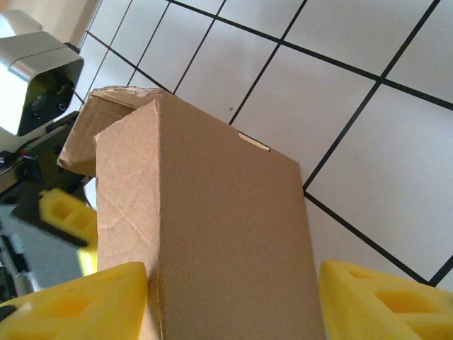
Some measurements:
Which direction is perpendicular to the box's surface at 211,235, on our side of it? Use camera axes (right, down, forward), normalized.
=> x=0.80, y=-0.27, z=-0.53
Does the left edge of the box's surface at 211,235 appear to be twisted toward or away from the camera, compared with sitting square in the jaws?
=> toward
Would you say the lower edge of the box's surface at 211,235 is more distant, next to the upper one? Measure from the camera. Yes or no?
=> no
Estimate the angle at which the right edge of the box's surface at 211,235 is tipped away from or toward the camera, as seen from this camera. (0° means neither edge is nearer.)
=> away by 51 deg
